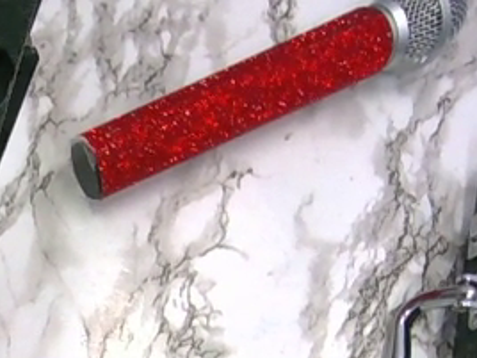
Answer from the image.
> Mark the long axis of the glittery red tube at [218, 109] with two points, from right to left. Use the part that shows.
[391, 27] and [77, 175]
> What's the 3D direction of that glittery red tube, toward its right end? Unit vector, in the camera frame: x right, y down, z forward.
(0.80, -0.35, 0.49)
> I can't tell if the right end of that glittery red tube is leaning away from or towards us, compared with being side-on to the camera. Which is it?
away from us
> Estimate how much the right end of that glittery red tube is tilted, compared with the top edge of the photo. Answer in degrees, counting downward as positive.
-25
